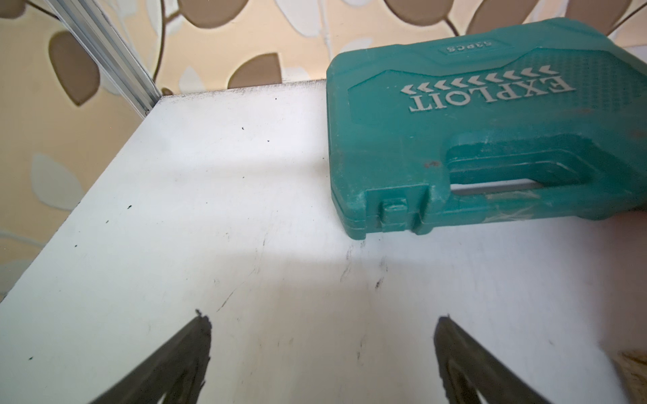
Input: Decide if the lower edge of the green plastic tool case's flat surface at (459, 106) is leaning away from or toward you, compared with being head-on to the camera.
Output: toward
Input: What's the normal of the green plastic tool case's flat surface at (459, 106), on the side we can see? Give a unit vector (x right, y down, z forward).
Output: x=-0.12, y=-0.56, z=-0.82
